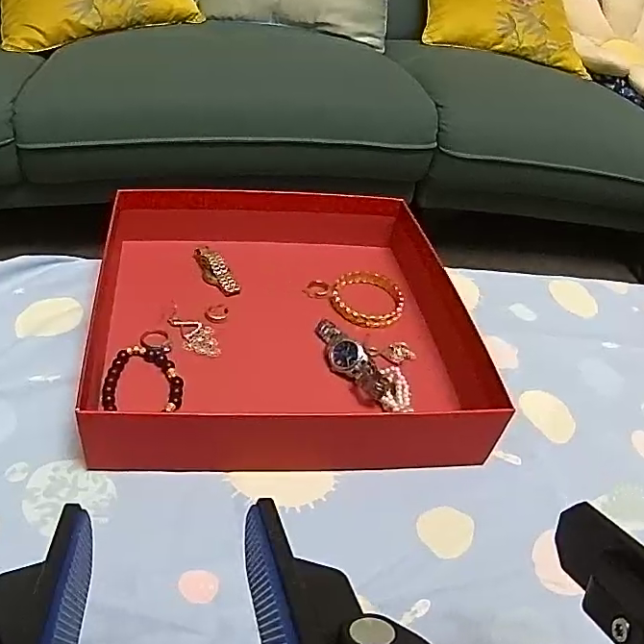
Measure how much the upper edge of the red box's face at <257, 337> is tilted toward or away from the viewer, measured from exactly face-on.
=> Away by 48 deg.
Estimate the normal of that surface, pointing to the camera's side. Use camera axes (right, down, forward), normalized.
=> x=0.16, y=-0.76, z=-0.63
